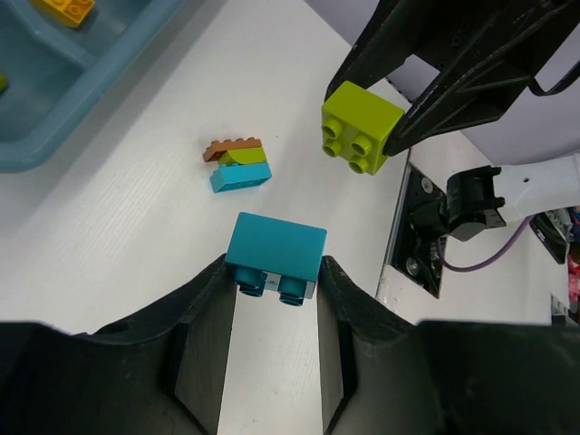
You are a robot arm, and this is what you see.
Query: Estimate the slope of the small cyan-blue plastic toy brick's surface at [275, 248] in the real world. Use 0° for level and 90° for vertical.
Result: 37°
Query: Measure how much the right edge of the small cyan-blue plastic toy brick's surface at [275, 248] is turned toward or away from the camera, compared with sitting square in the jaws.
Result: 4° toward the camera
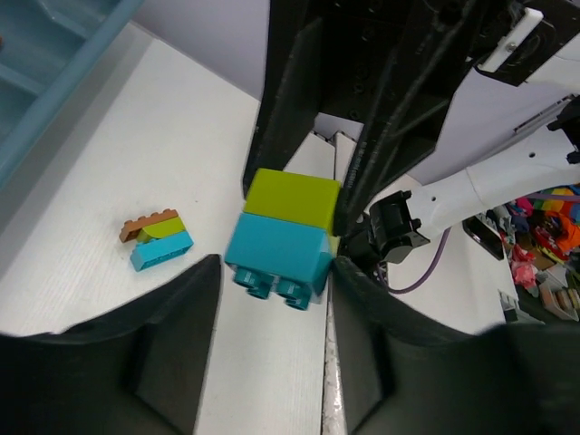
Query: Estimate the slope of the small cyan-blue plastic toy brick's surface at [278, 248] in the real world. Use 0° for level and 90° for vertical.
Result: 45°
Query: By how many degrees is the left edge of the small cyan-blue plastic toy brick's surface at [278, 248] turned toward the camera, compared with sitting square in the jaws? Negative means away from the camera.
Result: -11
